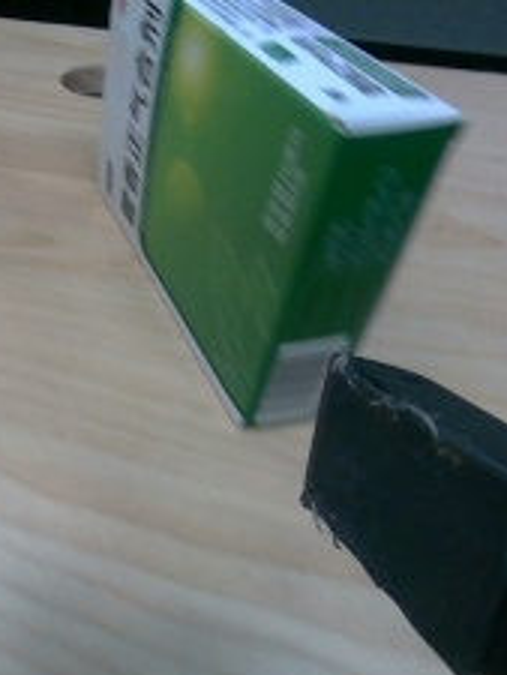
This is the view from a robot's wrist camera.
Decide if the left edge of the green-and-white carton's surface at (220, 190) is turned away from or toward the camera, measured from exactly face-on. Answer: Away.
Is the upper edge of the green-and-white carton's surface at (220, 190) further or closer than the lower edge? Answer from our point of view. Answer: Closer.
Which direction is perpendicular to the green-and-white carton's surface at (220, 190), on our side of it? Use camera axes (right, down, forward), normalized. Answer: x=-0.87, y=0.15, z=-0.47
